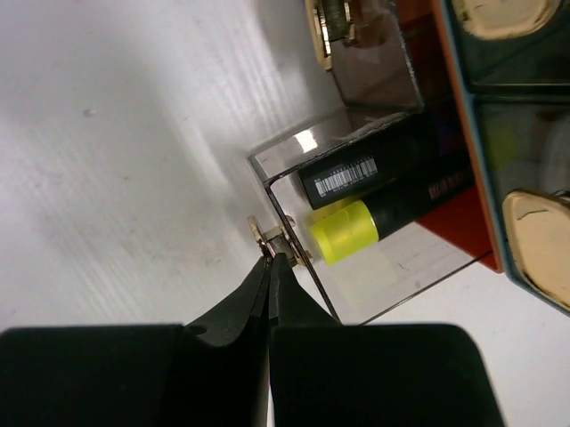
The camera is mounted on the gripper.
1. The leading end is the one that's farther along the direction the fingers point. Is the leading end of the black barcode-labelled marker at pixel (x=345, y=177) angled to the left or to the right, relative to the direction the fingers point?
to the right
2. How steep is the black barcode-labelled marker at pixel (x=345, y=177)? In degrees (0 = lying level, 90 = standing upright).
5 degrees
